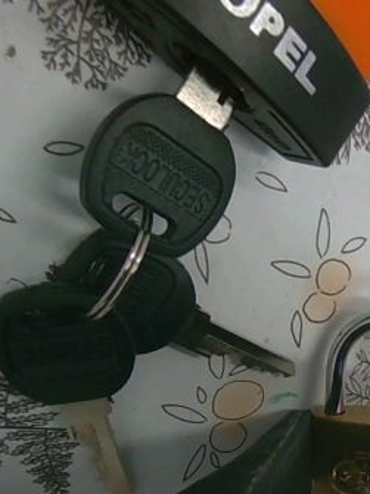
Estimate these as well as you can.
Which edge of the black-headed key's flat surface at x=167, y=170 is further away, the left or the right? right
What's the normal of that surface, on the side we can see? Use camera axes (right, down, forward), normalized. [0.36, 0.20, -0.91]
